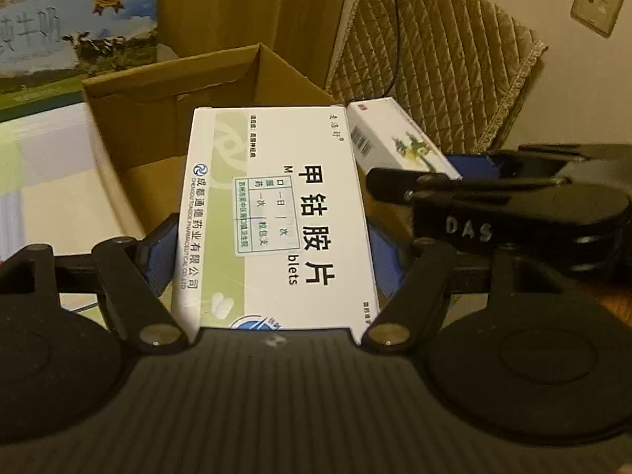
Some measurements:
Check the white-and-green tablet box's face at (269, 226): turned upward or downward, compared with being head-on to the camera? up
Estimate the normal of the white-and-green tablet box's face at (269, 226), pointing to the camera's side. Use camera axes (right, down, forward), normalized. (0.10, -0.43, -0.90)
